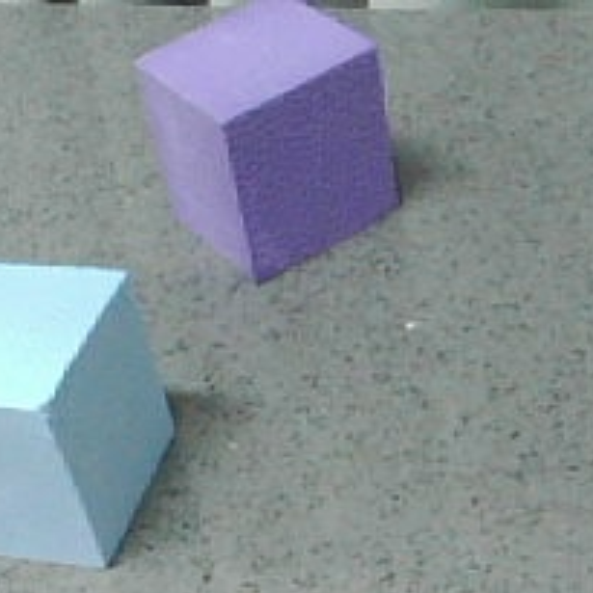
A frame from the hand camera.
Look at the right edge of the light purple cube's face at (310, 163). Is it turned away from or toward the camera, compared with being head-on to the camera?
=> away from the camera
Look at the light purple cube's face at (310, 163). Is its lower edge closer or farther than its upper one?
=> farther
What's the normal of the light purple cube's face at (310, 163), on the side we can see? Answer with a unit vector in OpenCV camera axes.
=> [0.54, 0.41, -0.73]
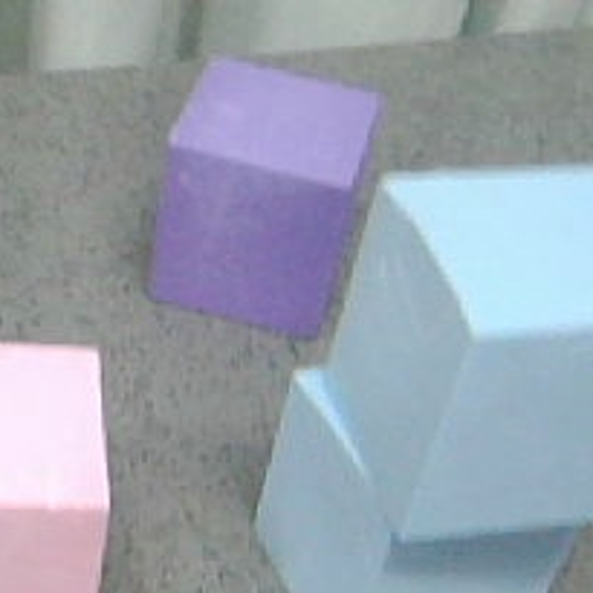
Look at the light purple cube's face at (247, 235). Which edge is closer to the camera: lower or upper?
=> the upper edge
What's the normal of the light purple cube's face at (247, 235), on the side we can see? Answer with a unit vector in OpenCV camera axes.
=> [-0.21, 0.55, -0.81]
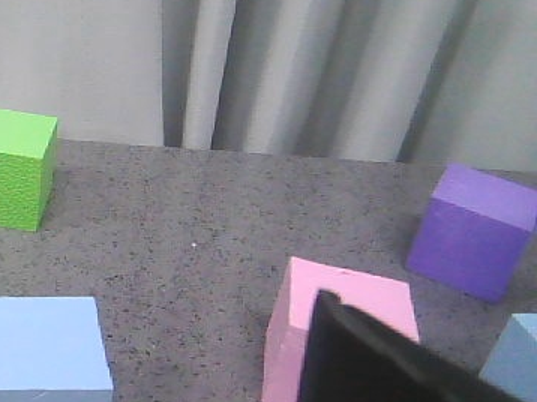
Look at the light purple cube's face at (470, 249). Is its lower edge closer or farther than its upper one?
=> farther
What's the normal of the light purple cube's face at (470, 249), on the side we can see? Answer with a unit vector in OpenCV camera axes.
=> [-0.38, 0.42, -0.82]
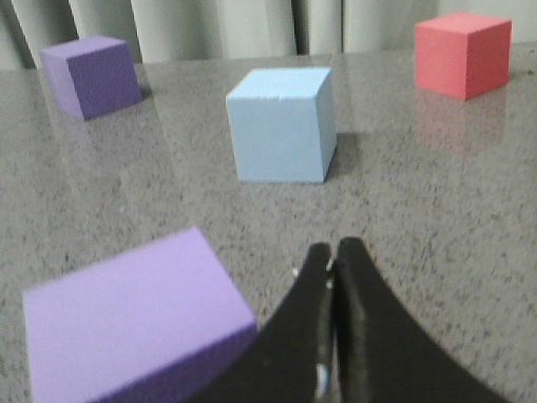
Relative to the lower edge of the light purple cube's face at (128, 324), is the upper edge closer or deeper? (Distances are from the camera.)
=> deeper
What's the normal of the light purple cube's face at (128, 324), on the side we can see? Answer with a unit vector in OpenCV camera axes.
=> [-0.14, -0.85, -0.51]
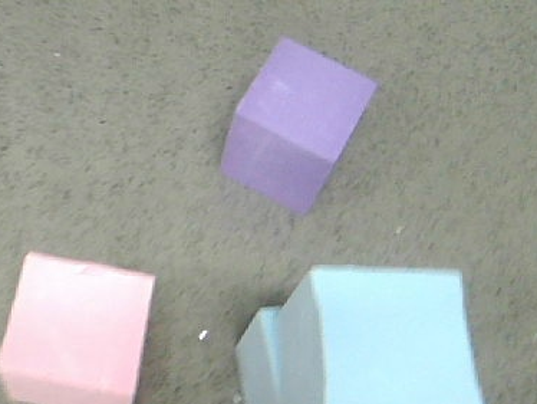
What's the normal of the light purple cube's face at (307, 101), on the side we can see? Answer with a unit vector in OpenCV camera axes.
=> [0.22, -0.49, -0.84]
